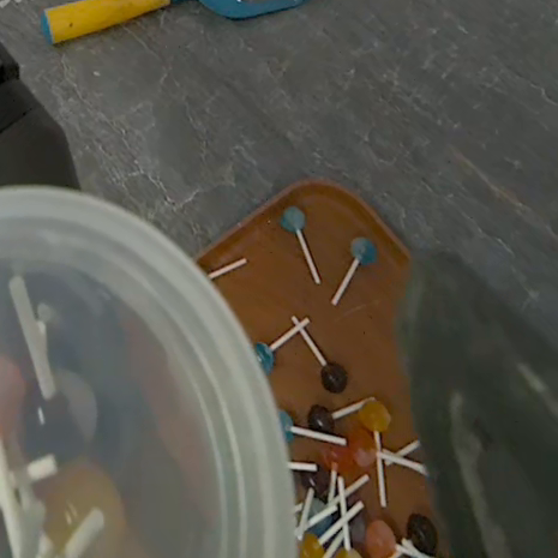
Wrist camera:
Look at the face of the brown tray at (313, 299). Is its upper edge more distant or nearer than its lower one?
More distant.
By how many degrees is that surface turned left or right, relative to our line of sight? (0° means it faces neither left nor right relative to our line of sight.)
12° right.
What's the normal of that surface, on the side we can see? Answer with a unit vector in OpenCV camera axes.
x=0.17, y=-0.35, z=-0.92
